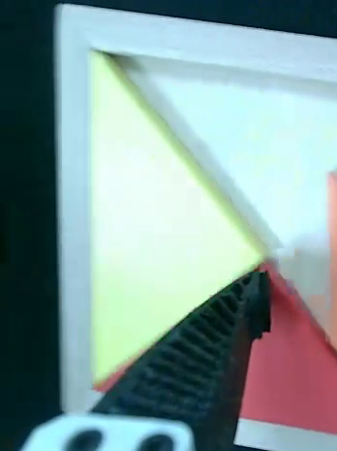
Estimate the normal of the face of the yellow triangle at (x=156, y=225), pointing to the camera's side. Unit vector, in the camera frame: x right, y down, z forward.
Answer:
[-0.38, 0.28, -0.88]
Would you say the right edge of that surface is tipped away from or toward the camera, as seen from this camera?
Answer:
toward
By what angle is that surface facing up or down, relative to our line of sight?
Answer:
18 degrees down
